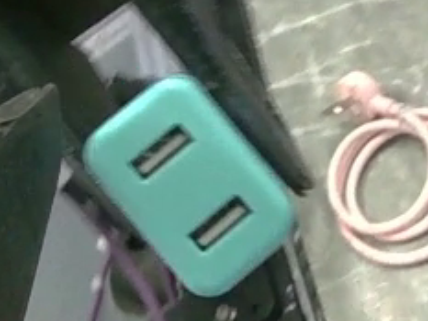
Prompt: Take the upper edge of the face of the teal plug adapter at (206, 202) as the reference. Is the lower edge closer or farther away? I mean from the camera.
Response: farther away

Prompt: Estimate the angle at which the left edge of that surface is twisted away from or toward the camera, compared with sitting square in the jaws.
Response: toward by 6°

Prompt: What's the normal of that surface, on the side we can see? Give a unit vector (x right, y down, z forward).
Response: (0.02, 0.24, -0.97)

